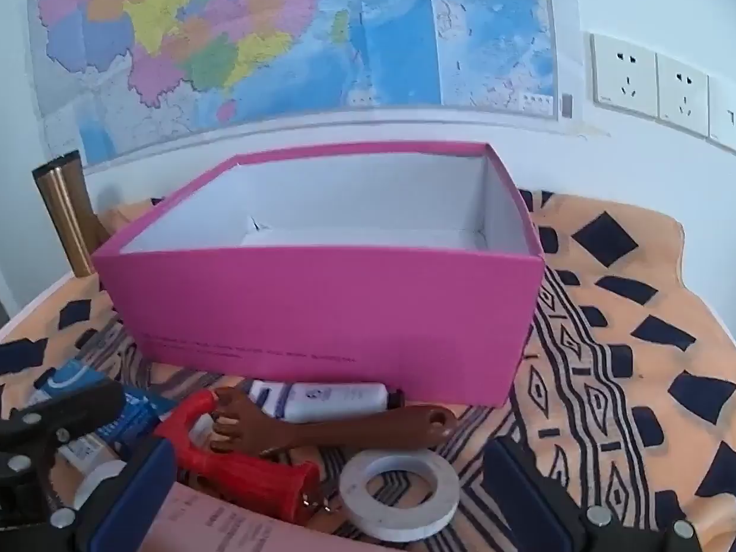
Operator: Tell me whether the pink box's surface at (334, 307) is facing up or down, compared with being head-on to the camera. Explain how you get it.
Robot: Normal (right, down, forward): (-0.19, 0.54, -0.82)
Result: Down.
